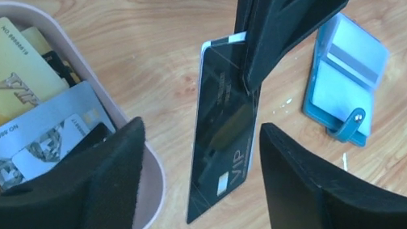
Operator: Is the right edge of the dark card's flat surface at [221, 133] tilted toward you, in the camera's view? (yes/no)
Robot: No
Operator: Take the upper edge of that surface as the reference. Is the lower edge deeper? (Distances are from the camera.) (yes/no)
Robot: Yes
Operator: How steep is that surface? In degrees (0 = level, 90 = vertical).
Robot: 36°
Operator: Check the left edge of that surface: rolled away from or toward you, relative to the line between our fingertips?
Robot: Toward
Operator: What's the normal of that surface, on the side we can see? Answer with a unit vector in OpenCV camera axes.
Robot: x=0.74, y=0.33, z=-0.59
